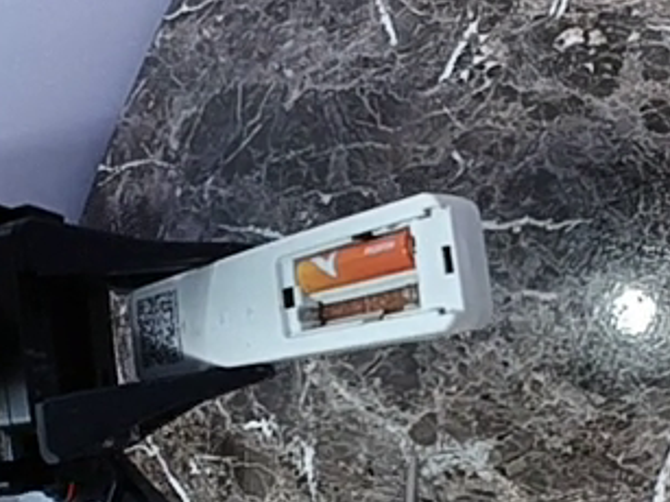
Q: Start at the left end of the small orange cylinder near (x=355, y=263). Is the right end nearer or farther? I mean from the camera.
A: nearer
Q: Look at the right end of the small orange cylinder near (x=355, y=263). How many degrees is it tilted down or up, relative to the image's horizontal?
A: up by 14 degrees
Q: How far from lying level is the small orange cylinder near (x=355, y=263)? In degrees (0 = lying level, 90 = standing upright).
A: 1 degree
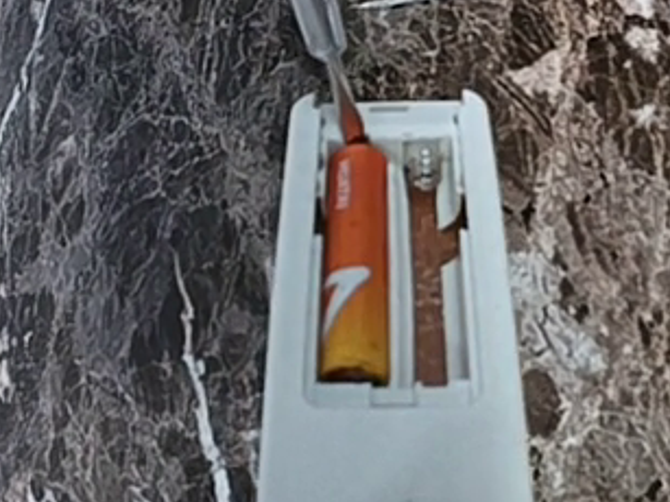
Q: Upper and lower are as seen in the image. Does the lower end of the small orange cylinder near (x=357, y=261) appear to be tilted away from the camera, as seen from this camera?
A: no
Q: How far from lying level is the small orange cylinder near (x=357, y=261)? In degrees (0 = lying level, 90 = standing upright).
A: 24 degrees
